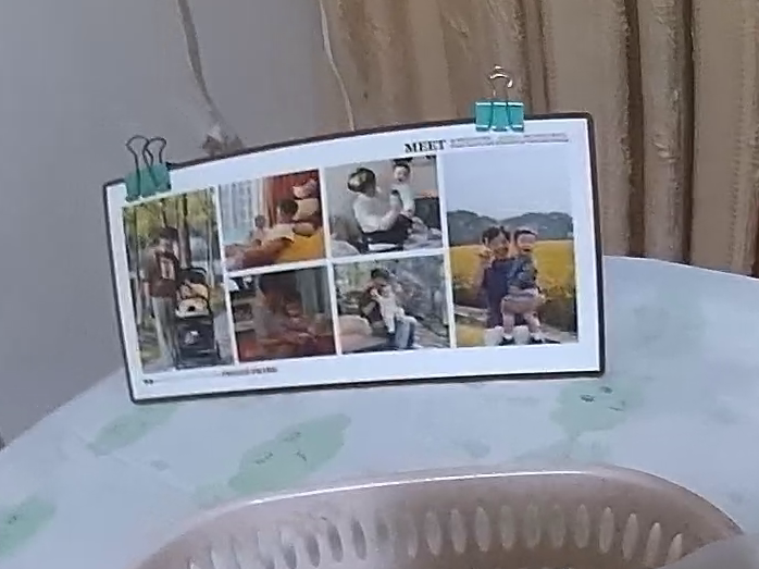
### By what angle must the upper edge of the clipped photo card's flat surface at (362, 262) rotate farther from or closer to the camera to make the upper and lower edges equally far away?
Turn it farther from the camera by 3°

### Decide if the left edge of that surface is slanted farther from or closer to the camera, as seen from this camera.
Farther

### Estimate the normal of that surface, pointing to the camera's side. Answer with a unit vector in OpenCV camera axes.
[-0.22, 0.07, -0.97]

